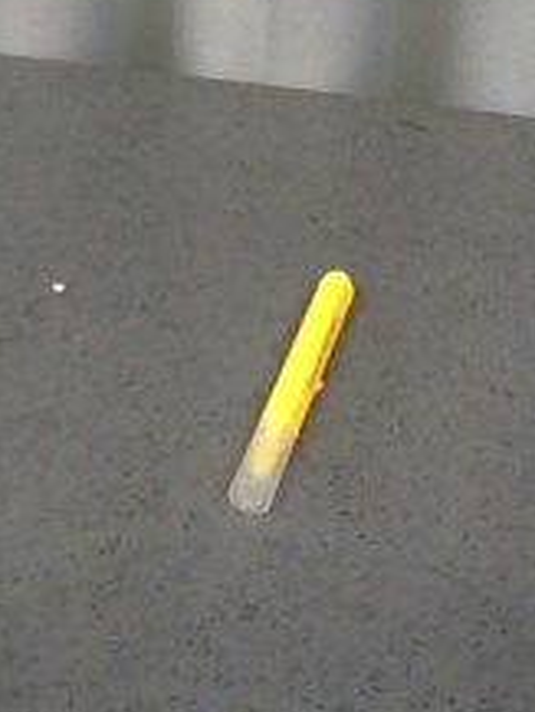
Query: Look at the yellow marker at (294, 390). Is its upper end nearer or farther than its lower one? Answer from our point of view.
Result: farther
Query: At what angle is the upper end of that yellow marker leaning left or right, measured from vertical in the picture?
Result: 23 degrees right
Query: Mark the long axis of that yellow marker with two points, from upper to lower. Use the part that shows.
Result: (345, 273) and (242, 509)
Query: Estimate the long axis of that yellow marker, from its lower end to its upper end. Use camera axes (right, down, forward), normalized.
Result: x=0.30, y=-0.64, z=0.71
